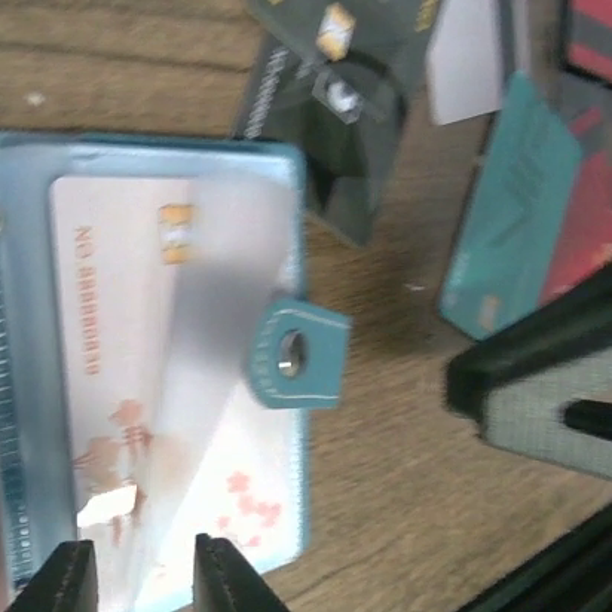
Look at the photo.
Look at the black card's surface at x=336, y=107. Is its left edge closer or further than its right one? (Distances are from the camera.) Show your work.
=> Normal (right, down, forward): (0.73, 0.04, -0.68)
Result: Closer
